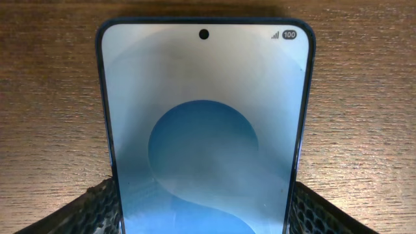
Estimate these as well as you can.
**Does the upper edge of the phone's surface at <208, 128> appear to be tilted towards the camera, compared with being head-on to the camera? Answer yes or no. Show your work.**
Normal (right, down, forward): x=-0.02, y=0.28, z=-0.96
Result: Yes.

